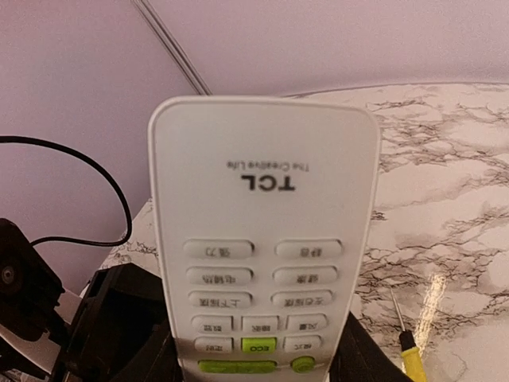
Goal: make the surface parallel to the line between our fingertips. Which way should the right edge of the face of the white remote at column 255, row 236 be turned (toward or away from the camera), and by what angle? turn it toward the camera by 1 deg
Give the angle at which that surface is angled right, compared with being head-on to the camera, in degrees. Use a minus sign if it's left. 2
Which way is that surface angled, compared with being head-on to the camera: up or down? down
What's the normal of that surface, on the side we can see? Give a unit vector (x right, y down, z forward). (0.03, 0.26, -0.97)
